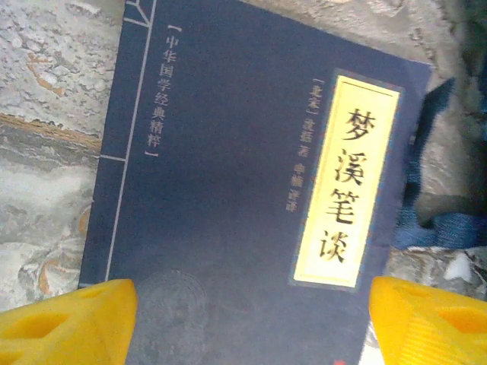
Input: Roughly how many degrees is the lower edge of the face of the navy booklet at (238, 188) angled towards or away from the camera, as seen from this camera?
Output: 8° away.
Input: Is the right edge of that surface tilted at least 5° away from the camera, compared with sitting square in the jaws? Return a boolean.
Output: True
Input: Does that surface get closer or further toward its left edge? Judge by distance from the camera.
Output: Closer.
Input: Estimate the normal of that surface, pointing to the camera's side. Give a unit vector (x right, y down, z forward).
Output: x=0.22, y=0.11, z=-0.97
